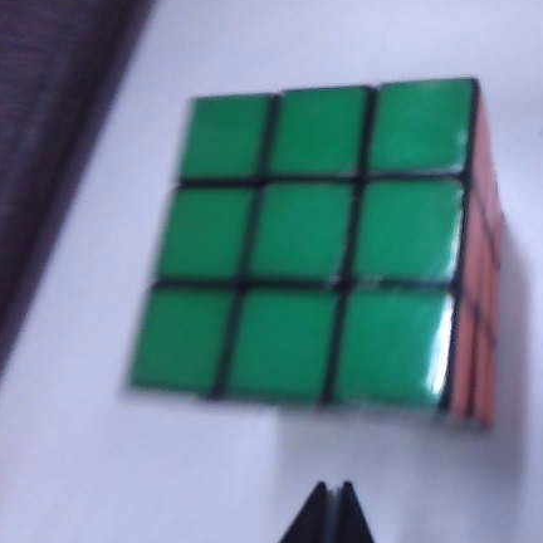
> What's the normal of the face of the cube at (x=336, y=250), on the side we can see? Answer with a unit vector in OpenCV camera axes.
(-0.43, -0.30, -0.85)
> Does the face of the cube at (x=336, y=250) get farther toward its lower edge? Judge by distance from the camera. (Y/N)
N
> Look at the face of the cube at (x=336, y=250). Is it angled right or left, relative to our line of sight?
left
